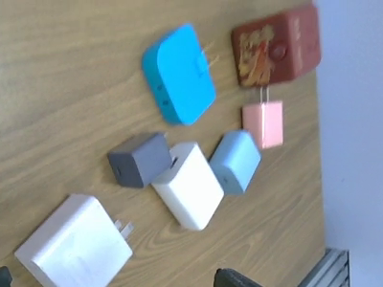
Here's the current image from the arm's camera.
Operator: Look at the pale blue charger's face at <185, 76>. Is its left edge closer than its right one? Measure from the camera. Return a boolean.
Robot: True
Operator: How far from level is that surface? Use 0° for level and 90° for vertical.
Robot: 1°
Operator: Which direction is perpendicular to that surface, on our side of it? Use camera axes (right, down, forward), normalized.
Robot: [0.77, -0.03, -0.64]
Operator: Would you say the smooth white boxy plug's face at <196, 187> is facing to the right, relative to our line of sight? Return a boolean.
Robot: True
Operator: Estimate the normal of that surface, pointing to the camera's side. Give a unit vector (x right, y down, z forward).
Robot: [0.77, -0.03, -0.64]
